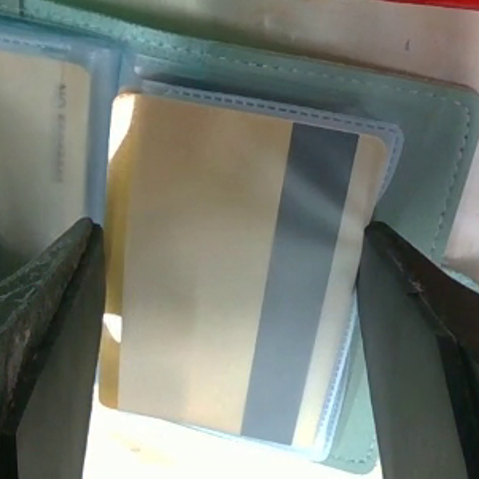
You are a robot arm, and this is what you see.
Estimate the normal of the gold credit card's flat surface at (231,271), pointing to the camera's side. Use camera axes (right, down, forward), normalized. [-0.16, 0.52, -0.84]
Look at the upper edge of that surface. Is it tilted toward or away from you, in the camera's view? Toward.
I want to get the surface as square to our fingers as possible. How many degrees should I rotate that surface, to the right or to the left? Turn it 9° right.
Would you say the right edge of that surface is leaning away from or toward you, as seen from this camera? Toward.
